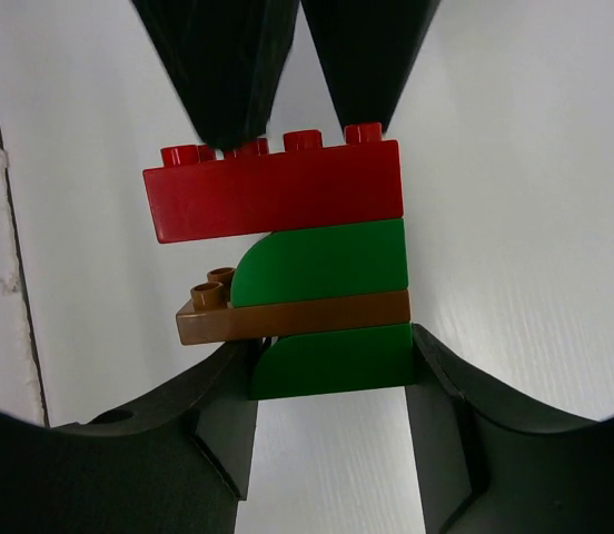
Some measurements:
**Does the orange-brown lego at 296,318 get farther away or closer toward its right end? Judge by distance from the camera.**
Closer.

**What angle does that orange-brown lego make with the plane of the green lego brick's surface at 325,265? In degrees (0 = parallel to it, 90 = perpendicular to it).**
0°.

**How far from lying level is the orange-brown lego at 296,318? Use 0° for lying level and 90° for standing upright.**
4°.

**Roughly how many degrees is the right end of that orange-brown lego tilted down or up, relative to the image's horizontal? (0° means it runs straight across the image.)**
Up by 6°.

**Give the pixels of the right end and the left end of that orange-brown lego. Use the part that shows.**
409,307 and 176,330

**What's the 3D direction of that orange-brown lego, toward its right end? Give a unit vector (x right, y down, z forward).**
[0.99, -0.10, -0.11]

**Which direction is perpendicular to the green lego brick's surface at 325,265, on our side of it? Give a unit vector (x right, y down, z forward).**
[-0.08, 0.25, -0.97]

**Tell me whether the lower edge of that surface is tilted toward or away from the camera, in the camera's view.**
Away.

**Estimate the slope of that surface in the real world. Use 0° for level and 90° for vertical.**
19°.

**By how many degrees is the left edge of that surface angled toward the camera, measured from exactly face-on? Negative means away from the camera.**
-2

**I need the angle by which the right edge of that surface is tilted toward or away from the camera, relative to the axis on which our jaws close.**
Toward by 1°.

